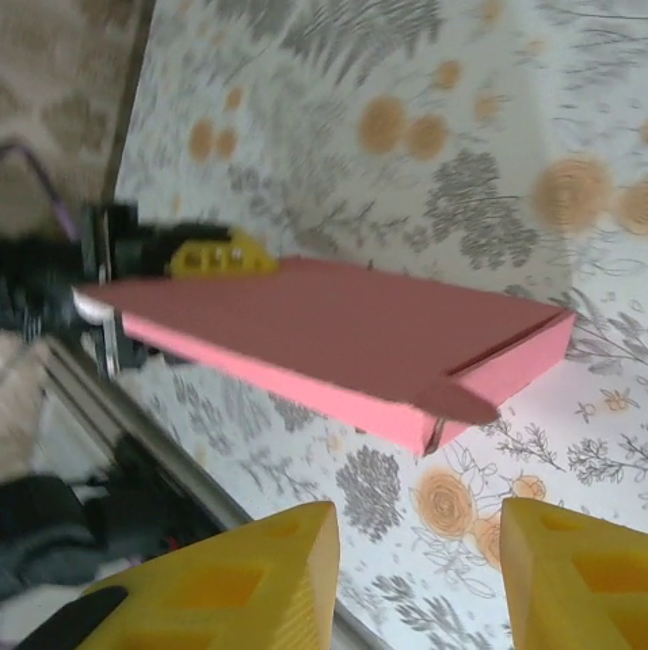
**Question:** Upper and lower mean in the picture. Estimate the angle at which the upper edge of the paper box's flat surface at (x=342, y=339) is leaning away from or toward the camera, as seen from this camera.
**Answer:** 70 degrees away

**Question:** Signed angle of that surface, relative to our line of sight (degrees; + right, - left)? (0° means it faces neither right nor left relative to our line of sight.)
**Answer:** 1

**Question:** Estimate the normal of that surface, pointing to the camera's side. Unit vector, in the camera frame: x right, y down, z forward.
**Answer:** x=0.00, y=-0.95, z=-0.32

